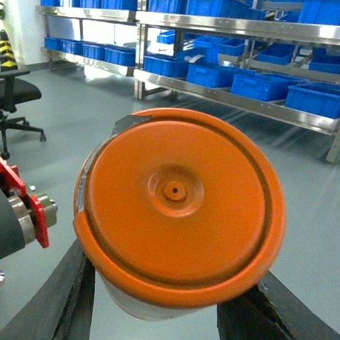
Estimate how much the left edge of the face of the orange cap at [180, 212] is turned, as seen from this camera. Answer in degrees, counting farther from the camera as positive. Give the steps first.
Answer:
Normal (right, down, forward): x=0.12, y=-0.19, z=-0.97
Result: -9
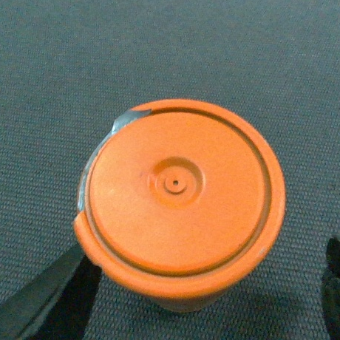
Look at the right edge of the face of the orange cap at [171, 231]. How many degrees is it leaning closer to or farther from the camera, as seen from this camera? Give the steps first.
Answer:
Normal (right, down, forward): x=-0.07, y=-0.40, z=-0.91
Result: Closer to the camera by 4 degrees
